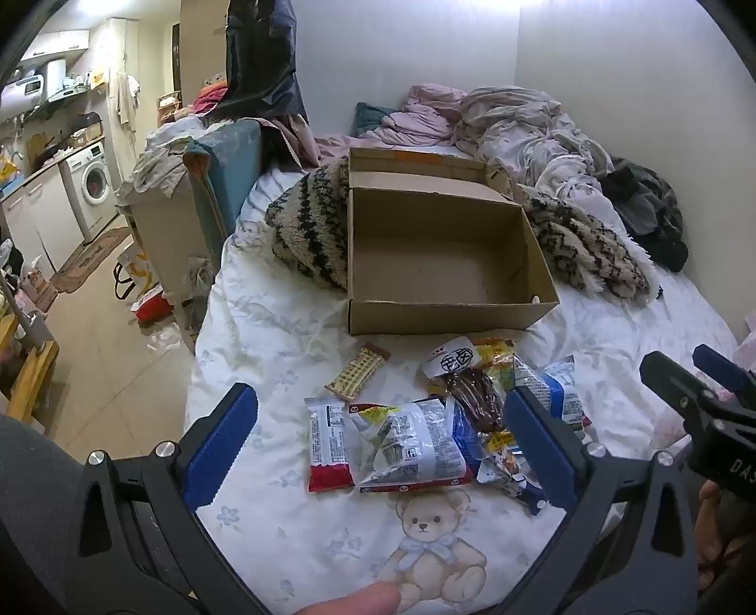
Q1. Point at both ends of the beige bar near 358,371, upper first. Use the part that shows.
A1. 380,344 and 336,398

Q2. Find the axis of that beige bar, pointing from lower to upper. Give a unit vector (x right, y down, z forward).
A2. (0.45, -0.45, 0.77)

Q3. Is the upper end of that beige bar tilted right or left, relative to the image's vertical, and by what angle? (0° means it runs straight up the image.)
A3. 40° right.

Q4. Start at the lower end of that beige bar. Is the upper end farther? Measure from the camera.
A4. Yes.

